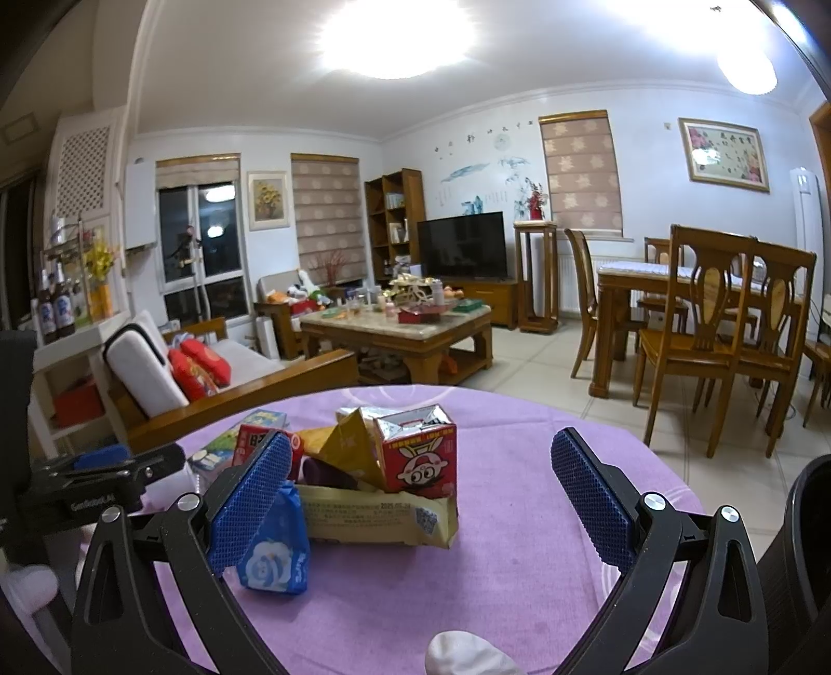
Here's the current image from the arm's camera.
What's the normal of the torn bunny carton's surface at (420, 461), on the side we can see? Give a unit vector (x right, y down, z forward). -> (0.30, 0.15, -0.94)
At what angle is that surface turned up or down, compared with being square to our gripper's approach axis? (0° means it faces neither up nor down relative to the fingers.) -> 4° up.
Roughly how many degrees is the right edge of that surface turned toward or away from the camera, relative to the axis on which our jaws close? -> 18° away from the camera.
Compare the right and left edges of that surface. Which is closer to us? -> The left edge.
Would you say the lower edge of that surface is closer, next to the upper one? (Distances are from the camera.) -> No.
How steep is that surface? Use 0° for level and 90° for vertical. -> 85°.
